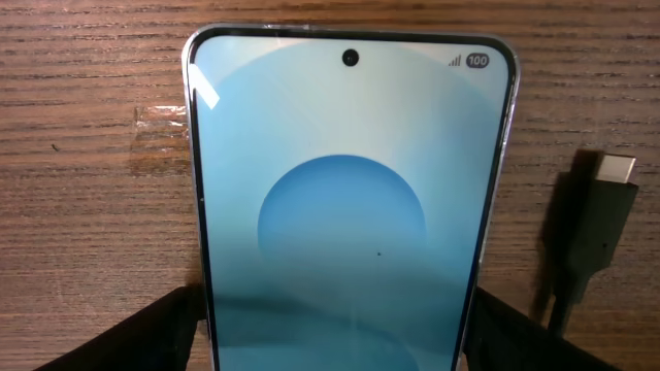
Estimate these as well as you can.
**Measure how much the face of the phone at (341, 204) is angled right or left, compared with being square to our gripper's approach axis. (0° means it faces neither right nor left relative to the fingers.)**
0°

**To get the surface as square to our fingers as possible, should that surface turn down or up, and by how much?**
turn it 9° down

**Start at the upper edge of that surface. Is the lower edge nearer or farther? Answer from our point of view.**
farther

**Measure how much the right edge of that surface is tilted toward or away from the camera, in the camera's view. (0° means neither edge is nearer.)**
2° away from the camera

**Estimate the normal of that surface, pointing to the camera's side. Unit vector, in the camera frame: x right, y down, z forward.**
[0.00, 0.30, -0.95]

